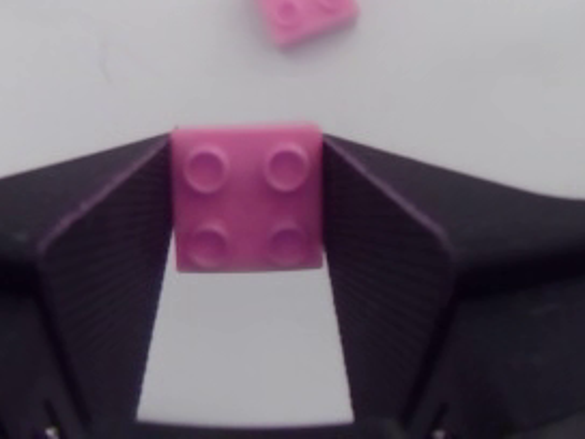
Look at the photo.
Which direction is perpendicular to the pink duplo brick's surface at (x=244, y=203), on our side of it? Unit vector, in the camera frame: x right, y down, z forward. [0.05, 0.30, -0.95]
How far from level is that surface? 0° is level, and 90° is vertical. 11°.
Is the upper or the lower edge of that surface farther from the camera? The lower edge.
